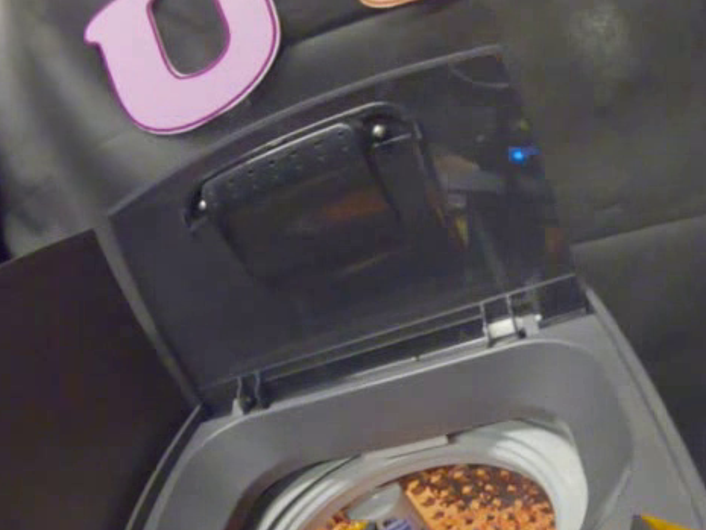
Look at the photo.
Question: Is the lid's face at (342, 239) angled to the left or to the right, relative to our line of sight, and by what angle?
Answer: 15 degrees left

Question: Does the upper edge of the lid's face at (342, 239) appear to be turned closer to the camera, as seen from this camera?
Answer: yes

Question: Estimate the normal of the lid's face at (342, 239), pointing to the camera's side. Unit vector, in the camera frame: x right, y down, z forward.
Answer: (-0.22, 0.30, -0.93)

